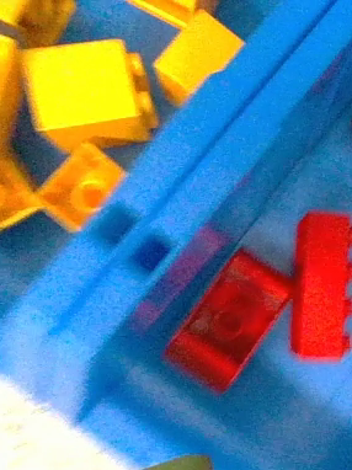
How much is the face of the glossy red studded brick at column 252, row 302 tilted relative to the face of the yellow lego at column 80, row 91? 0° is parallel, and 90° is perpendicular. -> 4°
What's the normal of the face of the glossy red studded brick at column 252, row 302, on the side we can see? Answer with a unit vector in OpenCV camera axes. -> x=-0.14, y=-0.13, z=-0.98
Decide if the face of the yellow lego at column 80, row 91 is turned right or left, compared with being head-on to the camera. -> left
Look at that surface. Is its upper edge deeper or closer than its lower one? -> deeper
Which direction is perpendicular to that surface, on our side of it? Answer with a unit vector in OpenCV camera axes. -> x=-0.07, y=-0.11, z=-0.99
